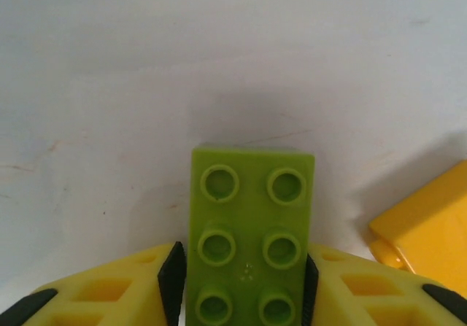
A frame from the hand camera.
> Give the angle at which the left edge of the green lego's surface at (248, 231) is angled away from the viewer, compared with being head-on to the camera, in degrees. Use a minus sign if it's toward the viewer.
-3
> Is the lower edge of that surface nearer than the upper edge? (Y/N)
N
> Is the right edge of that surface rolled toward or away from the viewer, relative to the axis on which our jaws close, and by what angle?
1° away from the viewer
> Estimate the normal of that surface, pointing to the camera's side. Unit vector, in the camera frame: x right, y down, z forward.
x=0.00, y=0.13, z=-0.99
